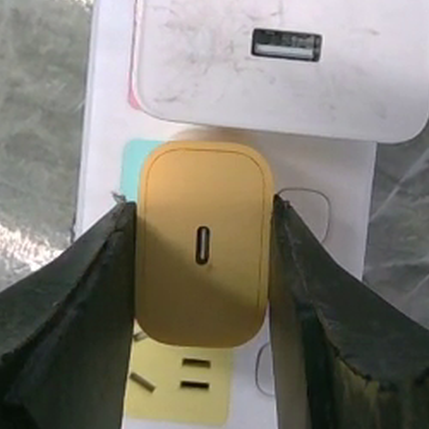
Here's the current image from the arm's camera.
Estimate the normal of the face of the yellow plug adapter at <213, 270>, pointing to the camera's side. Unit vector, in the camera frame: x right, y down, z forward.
x=-0.01, y=0.21, z=-0.98
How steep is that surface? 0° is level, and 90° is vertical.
2°
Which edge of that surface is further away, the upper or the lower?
Lower
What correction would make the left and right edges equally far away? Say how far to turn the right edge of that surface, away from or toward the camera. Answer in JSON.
{"turn": "away", "degrees": 1}
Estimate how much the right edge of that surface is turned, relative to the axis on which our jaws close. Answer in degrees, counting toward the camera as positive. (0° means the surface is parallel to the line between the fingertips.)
-1
